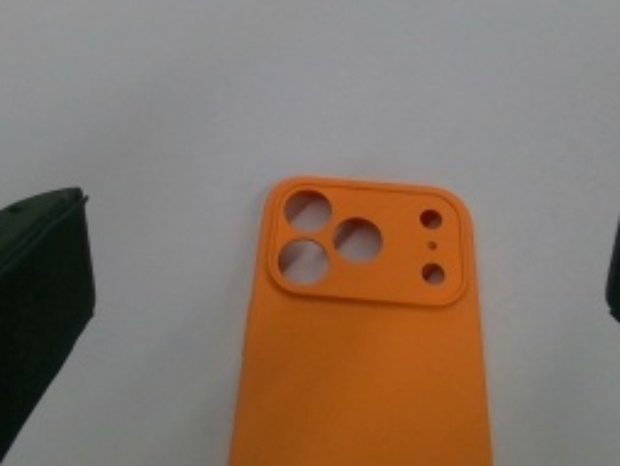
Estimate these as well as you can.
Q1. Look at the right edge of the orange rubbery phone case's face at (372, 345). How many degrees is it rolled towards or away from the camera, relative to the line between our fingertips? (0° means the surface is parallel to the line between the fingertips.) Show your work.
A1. Normal (right, down, forward): x=0.03, y=-0.40, z=-0.92
Line between the fingertips: x=1.00, y=0.00, z=0.03
Result: 0°

